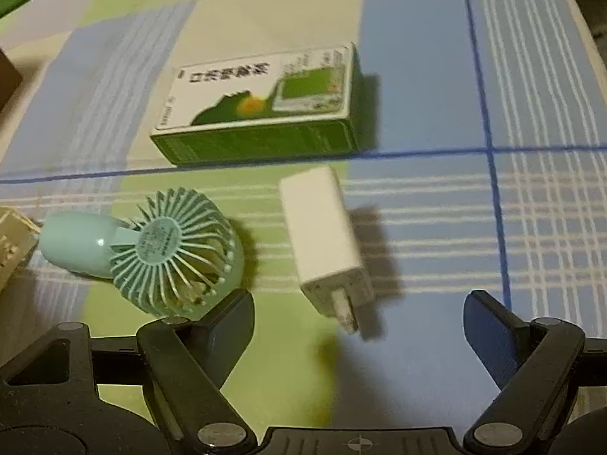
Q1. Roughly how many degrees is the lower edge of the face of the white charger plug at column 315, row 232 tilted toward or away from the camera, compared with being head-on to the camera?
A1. Toward by 27 deg.

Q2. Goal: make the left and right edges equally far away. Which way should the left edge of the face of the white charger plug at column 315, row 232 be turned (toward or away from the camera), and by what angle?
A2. Turn it toward the camera by 19 deg.

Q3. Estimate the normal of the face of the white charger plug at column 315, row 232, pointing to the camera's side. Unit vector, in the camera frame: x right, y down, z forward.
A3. (-0.31, -0.44, -0.84)

